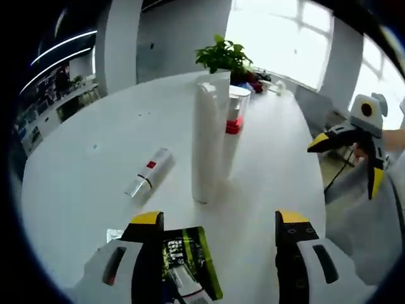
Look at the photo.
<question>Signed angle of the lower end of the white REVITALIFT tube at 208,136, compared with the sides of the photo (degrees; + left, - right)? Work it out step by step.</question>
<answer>Ends: lower 202,203; upper 215,70
Result: 6</answer>
